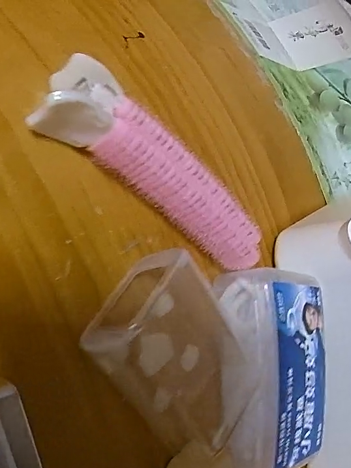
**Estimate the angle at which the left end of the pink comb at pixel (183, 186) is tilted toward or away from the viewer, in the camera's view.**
toward by 27°

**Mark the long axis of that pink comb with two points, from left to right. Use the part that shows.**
(103, 118) and (253, 266)

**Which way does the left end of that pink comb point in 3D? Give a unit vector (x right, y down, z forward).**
x=-0.64, y=-0.60, z=-0.49

